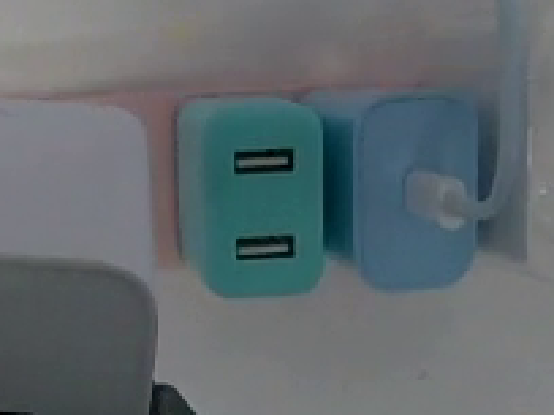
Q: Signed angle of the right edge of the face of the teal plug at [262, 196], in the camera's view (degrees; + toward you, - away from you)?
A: -10
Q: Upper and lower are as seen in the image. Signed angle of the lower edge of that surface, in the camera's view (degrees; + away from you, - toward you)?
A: 8
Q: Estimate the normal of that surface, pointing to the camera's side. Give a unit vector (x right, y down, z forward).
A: x=0.18, y=0.14, z=-0.97
